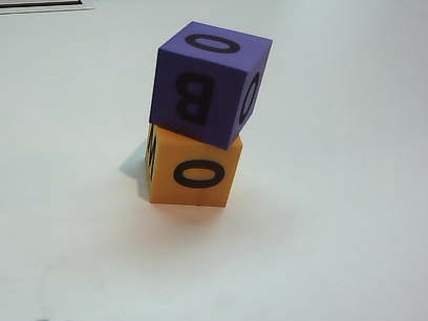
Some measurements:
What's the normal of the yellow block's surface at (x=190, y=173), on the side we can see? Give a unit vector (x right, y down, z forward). (0.13, 0.60, -0.79)
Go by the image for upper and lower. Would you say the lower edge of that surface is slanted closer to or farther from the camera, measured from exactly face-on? farther
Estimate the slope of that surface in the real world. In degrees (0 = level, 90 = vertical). 89 degrees
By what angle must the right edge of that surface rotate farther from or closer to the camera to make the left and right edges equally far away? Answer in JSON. {"turn": "closer", "degrees": 6}
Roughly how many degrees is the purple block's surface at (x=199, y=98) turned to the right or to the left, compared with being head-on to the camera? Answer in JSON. {"direction": "left", "degrees": 21}
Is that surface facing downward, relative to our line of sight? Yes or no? yes
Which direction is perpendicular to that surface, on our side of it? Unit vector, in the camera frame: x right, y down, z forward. (-0.31, 0.50, -0.81)
